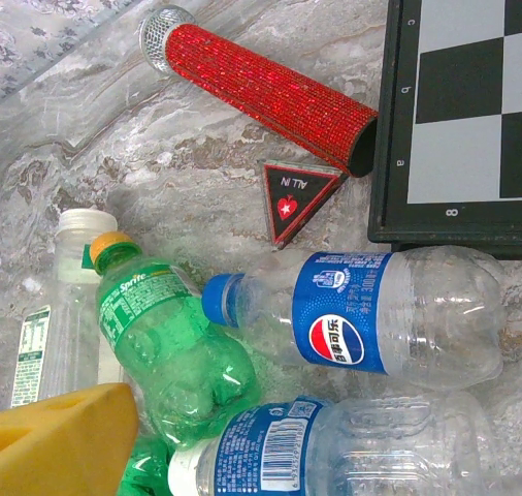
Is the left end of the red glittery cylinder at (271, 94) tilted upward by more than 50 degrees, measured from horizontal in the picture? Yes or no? No
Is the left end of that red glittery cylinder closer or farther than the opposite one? Farther
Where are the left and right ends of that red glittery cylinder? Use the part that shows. (141, 25) and (380, 153)
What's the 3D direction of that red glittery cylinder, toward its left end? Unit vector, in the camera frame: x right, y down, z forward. x=-0.64, y=-0.52, z=0.56
